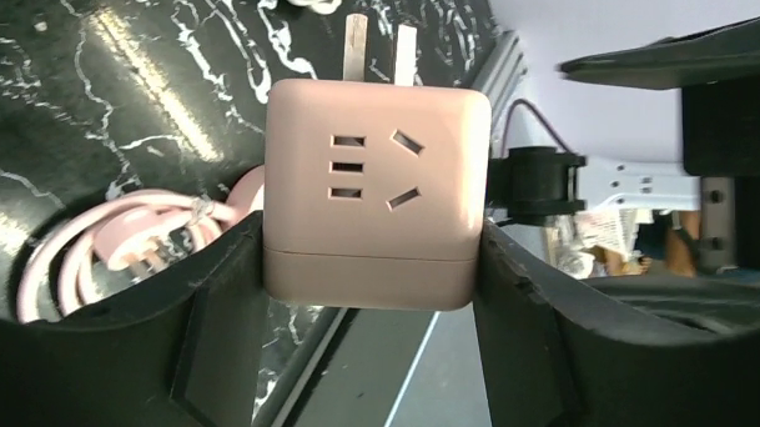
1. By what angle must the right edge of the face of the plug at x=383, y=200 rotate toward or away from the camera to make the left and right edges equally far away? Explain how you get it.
Normal (right, down, forward): x=0.01, y=0.20, z=-0.98
Result: Turn it toward the camera by 1°.
